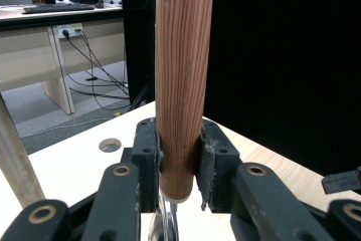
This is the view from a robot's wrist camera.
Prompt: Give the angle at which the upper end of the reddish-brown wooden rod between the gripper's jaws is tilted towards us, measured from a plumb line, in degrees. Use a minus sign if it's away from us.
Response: -6

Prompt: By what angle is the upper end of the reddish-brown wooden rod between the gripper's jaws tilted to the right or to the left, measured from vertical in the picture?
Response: 2° to the right

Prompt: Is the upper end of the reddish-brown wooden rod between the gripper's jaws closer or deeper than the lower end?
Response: closer

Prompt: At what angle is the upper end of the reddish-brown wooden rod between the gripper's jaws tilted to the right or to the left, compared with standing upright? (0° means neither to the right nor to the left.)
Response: 4° to the left

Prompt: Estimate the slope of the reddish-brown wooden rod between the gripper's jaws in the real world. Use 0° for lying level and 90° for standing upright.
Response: 83°

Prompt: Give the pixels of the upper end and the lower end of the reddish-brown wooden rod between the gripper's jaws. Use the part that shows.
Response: column 183, row 0 and column 176, row 202

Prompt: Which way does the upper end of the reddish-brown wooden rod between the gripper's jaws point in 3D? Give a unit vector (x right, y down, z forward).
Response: (0.03, -0.90, -0.43)

